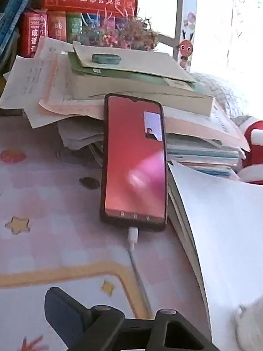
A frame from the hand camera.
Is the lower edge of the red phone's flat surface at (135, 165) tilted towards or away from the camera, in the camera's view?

towards

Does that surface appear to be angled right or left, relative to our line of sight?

right

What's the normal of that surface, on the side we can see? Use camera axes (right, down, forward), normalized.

(0.25, -0.39, -0.89)

